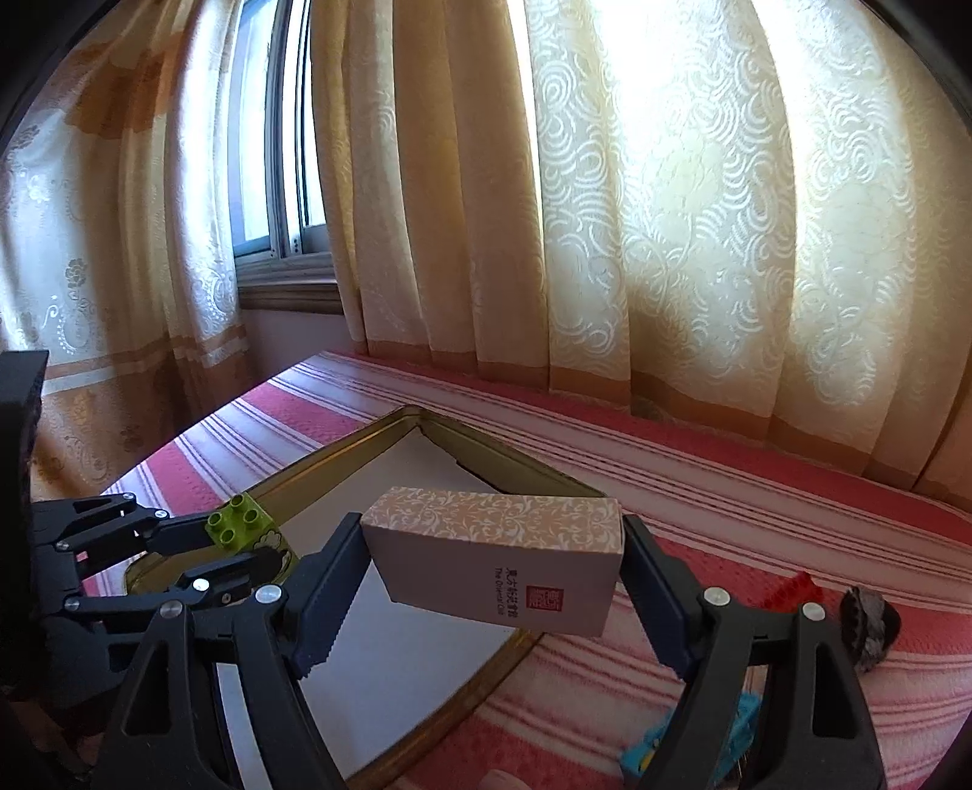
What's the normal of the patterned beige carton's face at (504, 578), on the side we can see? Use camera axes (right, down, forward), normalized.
[-0.25, 0.30, -0.92]
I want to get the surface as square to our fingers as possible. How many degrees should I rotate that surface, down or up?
Turn it 7° up.
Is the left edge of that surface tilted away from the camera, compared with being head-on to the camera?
Yes.
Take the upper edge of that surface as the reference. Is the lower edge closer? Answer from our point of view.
No.
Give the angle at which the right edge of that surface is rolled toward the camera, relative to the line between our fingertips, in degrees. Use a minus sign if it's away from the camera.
14
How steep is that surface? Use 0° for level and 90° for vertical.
79°.
